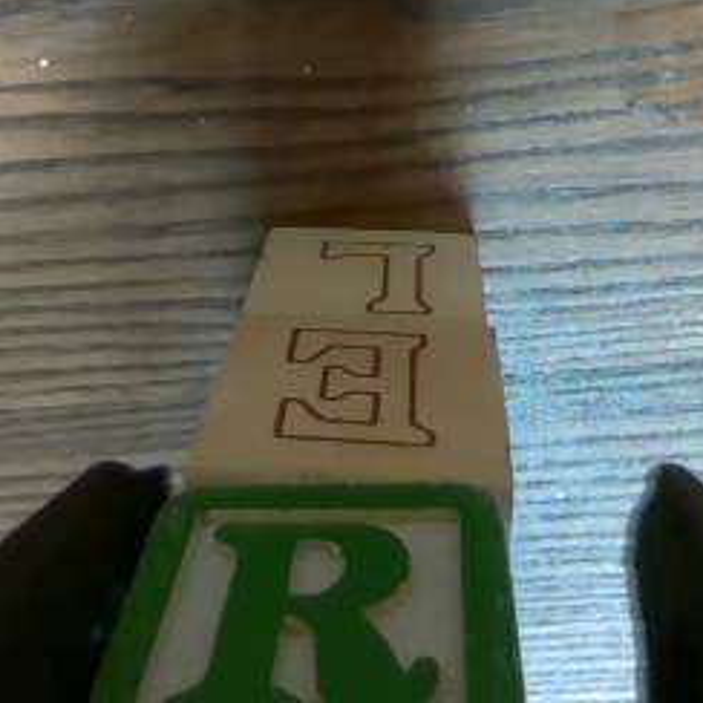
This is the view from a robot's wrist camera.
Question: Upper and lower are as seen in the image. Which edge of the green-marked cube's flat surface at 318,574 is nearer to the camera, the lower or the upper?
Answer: the lower edge

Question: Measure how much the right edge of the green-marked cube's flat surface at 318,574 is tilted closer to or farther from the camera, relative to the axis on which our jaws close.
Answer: closer to the camera by 3 degrees

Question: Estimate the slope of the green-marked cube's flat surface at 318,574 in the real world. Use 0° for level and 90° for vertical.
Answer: 86 degrees

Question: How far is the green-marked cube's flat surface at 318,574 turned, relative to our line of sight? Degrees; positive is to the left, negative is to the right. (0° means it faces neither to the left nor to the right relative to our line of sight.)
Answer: 5

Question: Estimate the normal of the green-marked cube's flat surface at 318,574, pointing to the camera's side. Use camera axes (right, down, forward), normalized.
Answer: x=-0.05, y=-0.82, z=-0.58

